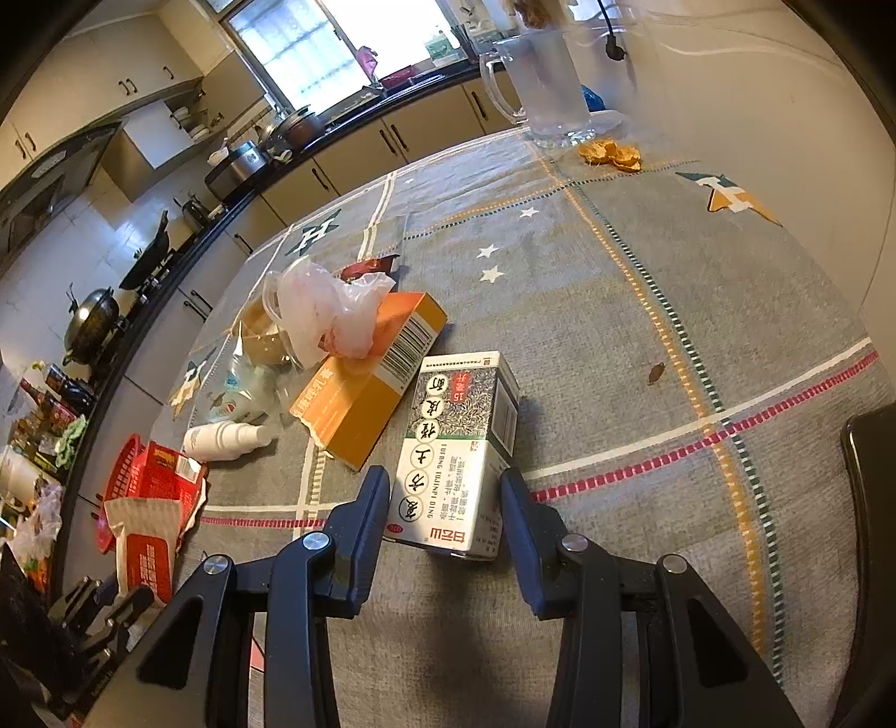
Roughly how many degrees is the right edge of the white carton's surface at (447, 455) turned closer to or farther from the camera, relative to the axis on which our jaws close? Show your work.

Normal (right, down, forward): [-0.37, -0.53, -0.76]
Line between the fingertips: [1.00, 0.00, 0.02]
Result: 23 deg closer

